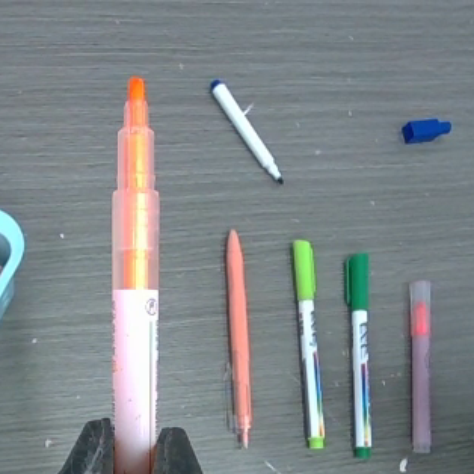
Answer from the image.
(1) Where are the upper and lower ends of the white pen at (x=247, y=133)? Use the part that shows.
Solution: (x=213, y=81) and (x=281, y=183)
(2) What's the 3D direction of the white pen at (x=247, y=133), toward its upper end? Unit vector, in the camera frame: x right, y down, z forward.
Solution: x=-0.55, y=-0.83, z=0.11
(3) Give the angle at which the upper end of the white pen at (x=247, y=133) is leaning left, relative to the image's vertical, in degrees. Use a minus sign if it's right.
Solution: 34
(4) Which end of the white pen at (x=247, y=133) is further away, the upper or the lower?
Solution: upper
